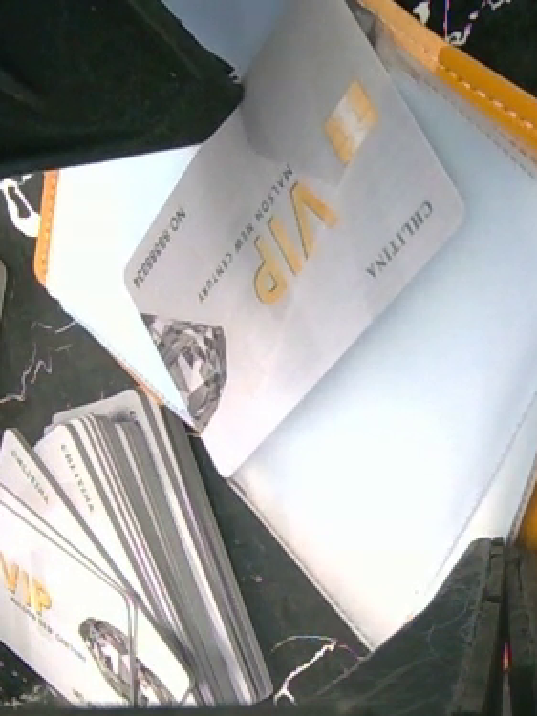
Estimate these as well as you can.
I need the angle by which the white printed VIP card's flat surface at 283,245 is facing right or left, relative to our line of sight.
left by 47°
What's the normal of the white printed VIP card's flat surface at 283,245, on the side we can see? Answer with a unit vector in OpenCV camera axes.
x=-0.74, y=0.16, z=-0.65
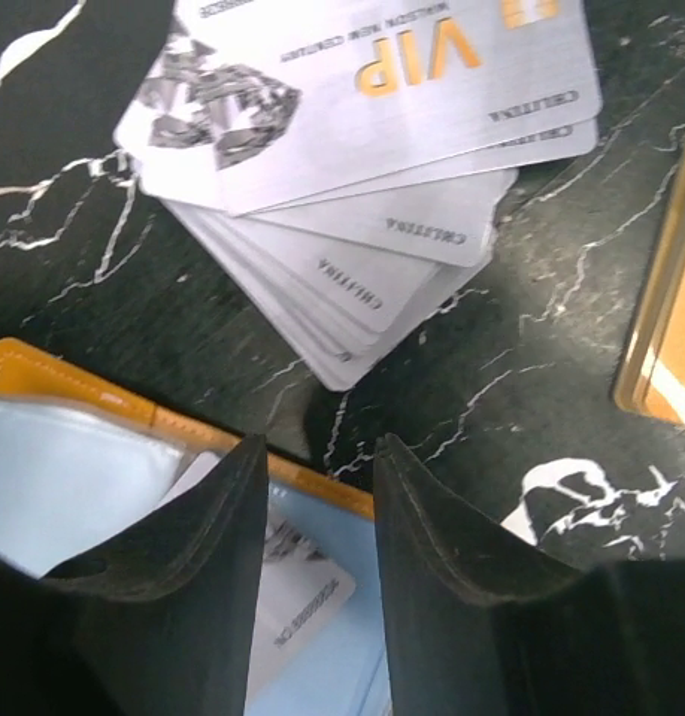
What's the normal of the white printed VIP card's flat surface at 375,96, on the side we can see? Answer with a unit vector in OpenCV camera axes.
x=-0.19, y=0.09, z=-0.98
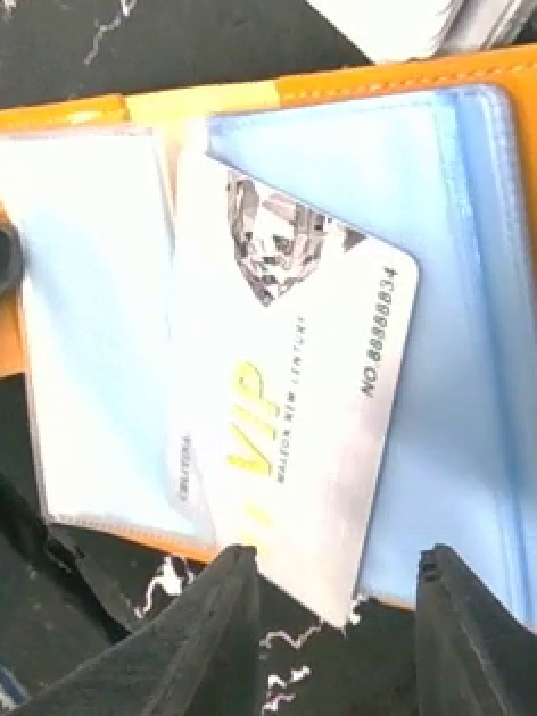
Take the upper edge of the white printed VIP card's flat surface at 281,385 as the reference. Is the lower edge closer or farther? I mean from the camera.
farther
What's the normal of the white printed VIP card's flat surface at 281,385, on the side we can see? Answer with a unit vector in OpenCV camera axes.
x=-0.65, y=0.35, z=-0.67
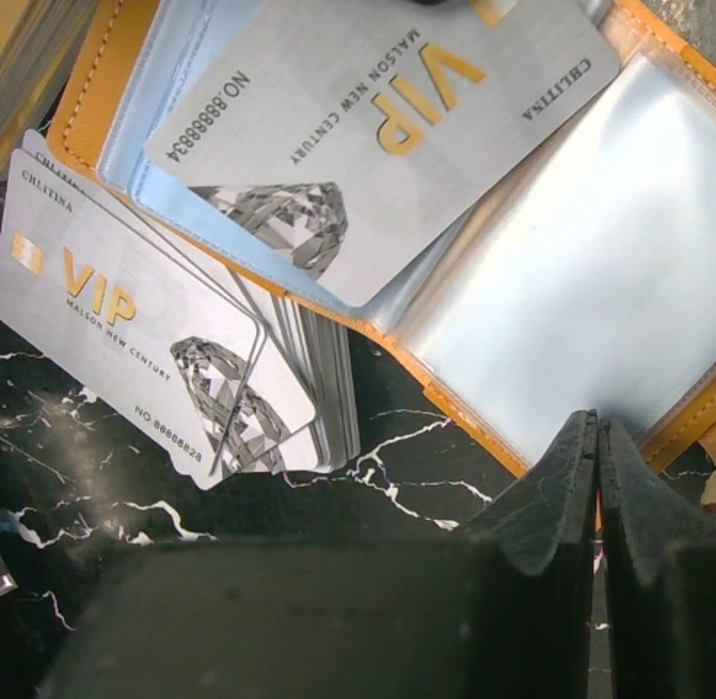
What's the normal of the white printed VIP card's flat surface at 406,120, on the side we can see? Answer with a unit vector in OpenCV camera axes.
x=-0.30, y=0.48, z=-0.83
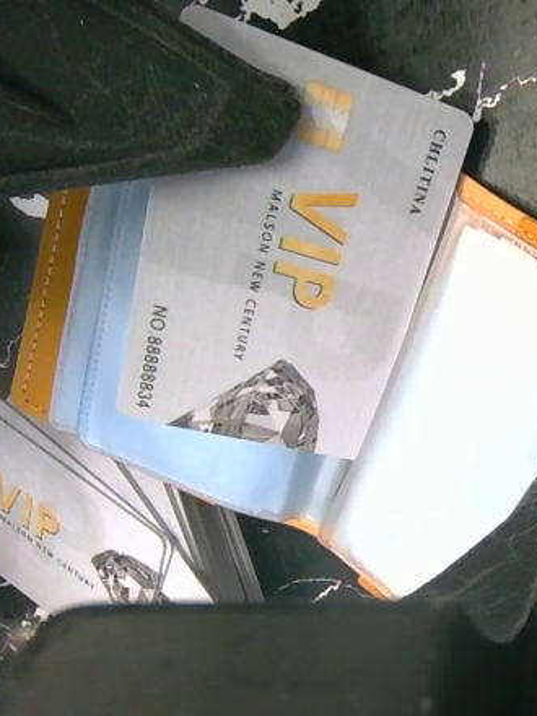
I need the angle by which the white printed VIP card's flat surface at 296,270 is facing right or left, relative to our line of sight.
left by 11°
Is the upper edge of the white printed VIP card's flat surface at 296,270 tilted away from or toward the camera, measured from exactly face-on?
toward
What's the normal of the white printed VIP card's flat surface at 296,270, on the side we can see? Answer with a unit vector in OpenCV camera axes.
x=-0.21, y=0.35, z=-0.91
